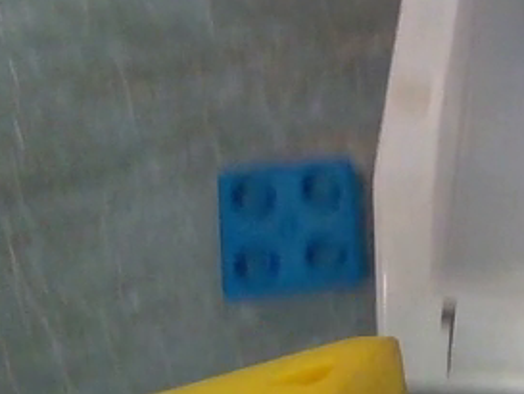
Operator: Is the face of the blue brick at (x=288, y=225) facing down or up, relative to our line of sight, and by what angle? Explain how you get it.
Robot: Normal (right, down, forward): (-0.27, -0.04, -0.96)
Result: 0°
